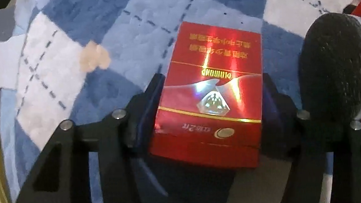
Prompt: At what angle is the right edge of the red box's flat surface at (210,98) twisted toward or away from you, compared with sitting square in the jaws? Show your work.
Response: Normal (right, down, forward): (-0.09, -0.24, -0.97)
Line between the fingertips: (0.99, 0.03, -0.13)
Result: Away from me by 2°.

